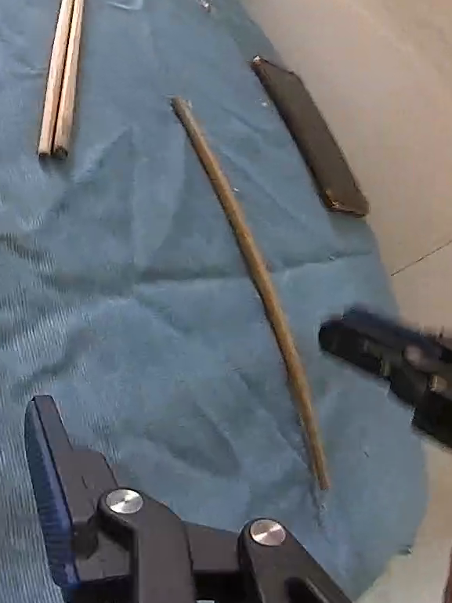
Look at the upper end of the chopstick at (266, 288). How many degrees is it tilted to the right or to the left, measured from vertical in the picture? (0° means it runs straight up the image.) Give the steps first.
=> Ends: upper (173, 98); lower (324, 490)
Result: To the left by 21°.
